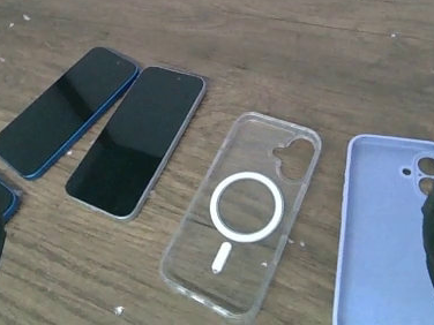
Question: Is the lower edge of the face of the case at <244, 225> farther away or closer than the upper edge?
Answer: Closer

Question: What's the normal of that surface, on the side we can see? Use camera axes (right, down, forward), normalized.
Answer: x=-0.15, y=-0.49, z=-0.86

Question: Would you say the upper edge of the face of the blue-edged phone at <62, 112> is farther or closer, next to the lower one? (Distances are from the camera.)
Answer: Farther

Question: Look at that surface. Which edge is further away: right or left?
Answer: The left edge

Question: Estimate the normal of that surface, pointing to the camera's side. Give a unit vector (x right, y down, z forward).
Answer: x=-0.16, y=-0.48, z=-0.86

